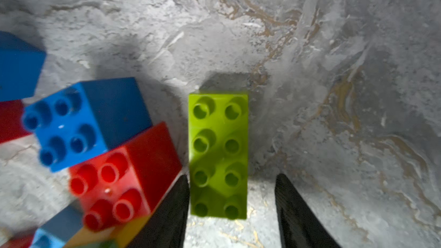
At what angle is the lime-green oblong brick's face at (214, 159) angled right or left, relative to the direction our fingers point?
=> 5 deg left.
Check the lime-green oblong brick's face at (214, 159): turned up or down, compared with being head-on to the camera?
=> Down.
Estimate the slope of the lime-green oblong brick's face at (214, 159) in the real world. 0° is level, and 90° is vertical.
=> 2 deg.
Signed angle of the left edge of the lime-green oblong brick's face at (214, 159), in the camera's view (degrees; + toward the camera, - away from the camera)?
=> -11
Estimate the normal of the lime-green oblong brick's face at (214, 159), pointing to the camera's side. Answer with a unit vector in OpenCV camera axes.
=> [-0.15, 0.25, -0.96]
